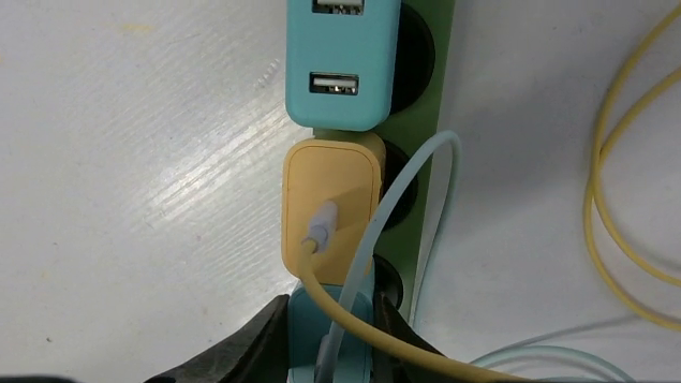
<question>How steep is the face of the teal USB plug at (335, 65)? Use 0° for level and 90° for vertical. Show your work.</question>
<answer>Normal (right, down, forward): (-0.08, 0.20, -0.98)
Up: (-0.11, 0.24, -0.97)
Result: 3 deg</answer>
